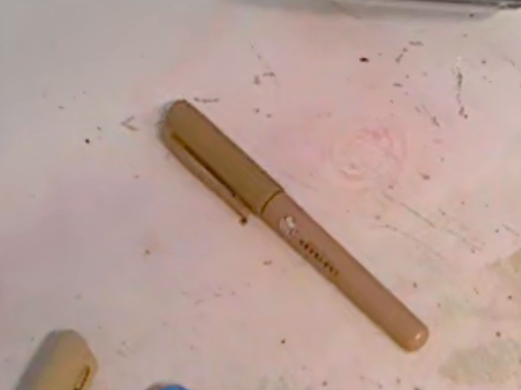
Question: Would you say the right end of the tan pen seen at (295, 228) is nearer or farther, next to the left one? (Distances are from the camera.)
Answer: Nearer

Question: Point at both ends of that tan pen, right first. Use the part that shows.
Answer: (424, 342) and (163, 112)

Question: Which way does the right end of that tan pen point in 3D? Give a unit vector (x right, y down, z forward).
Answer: x=0.70, y=0.61, z=-0.36

